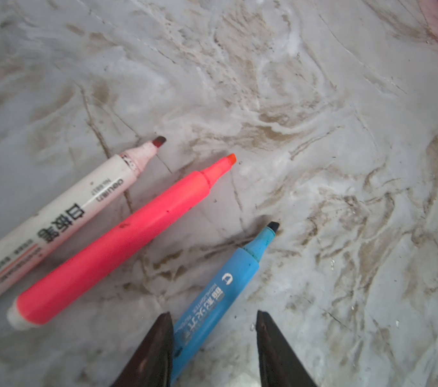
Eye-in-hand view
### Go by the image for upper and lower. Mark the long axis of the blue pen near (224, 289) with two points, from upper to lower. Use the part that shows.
(276, 221) and (161, 370)

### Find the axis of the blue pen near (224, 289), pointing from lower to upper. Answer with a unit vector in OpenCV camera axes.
x=0.66, y=-0.61, z=0.43

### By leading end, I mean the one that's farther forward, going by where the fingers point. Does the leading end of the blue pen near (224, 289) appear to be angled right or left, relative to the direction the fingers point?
Right.

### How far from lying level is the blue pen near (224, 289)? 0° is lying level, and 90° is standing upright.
5°.

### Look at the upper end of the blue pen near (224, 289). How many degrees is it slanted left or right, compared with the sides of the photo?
Right by 38°.

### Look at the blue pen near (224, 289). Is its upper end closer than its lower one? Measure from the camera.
No.

